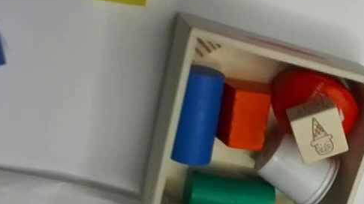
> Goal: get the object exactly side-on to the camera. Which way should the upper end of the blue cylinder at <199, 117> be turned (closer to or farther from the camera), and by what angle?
Turn it 7 deg farther from the camera.
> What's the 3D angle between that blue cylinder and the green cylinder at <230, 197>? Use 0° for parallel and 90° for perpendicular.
89 deg.
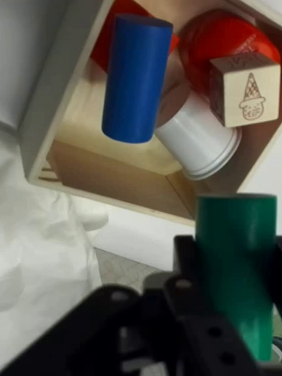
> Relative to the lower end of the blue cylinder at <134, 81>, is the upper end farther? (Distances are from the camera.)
No.
